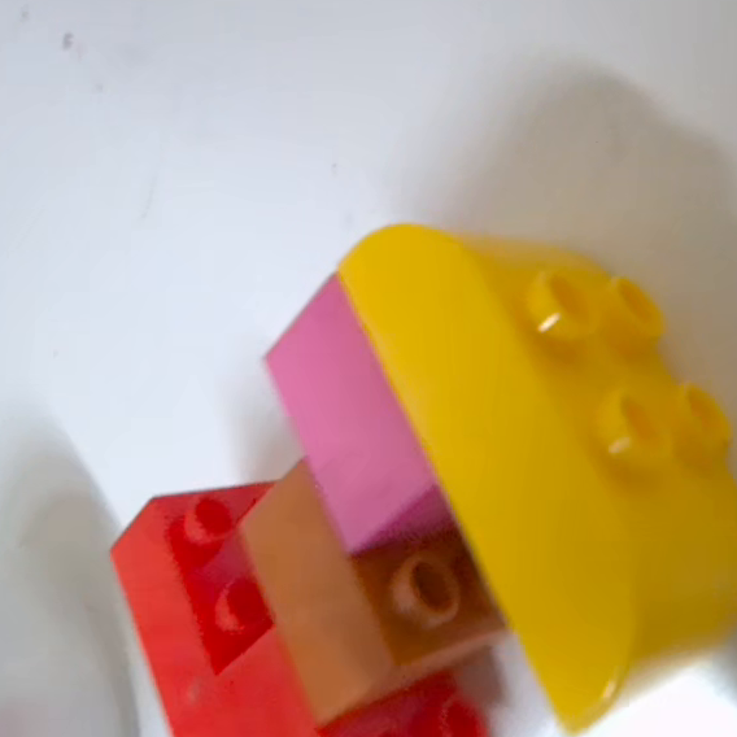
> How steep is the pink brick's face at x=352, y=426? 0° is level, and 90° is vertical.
3 degrees.
